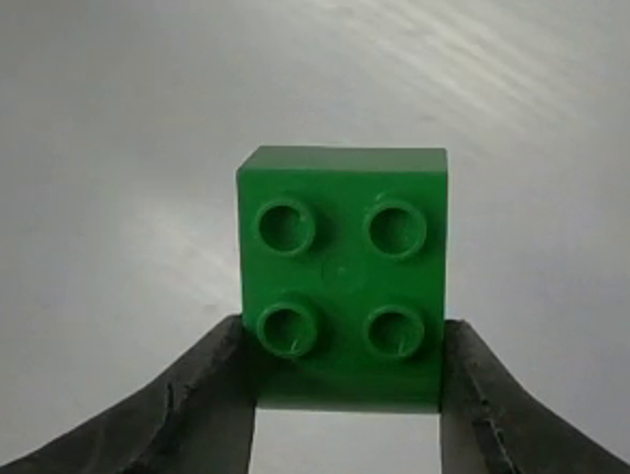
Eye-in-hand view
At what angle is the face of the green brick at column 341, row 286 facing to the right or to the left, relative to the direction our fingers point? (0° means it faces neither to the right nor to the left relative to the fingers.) To the left by 5°.
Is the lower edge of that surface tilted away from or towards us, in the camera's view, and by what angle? Away from us by 18°.
